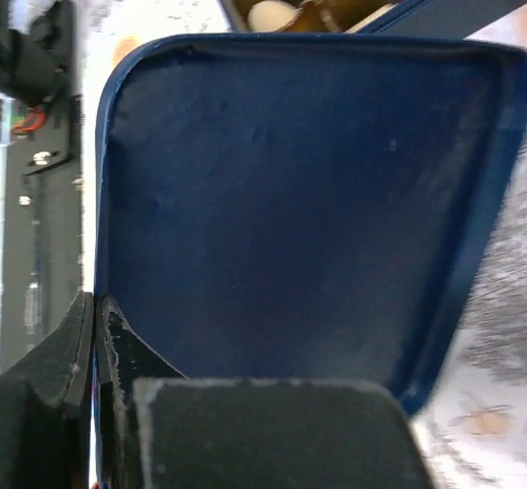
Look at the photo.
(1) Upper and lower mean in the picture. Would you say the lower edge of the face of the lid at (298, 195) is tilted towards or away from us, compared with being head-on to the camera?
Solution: Away from us
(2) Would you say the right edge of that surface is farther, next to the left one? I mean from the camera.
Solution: Yes
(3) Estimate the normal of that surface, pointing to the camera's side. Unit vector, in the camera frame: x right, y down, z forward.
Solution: (0.56, 0.26, -0.79)
